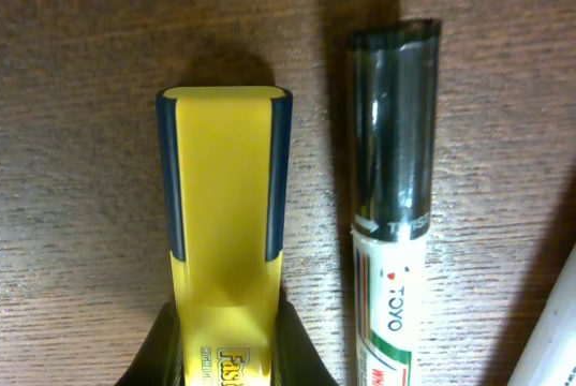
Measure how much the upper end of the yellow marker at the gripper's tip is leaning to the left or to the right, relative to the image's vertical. To the left by 3 degrees
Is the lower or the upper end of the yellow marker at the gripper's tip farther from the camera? The lower end
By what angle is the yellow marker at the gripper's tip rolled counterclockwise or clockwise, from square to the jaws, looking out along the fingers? Counterclockwise by 2 degrees
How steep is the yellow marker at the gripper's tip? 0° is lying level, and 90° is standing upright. 4 degrees
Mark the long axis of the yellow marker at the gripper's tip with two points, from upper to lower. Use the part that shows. x=219, y=87 and x=232, y=385
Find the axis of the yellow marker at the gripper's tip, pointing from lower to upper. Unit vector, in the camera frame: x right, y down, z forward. x=0.03, y=-0.91, z=-0.41
